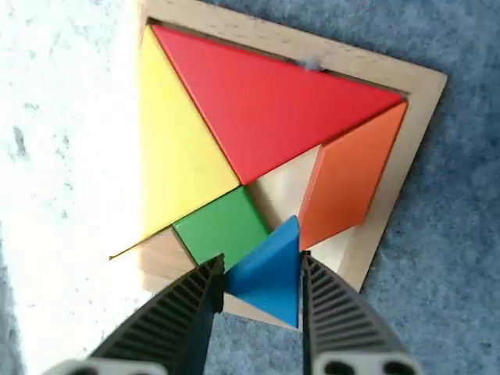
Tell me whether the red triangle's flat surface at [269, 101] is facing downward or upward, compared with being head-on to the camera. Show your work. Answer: Normal (right, down, forward): (-0.07, 0.38, -0.92)
Result: down
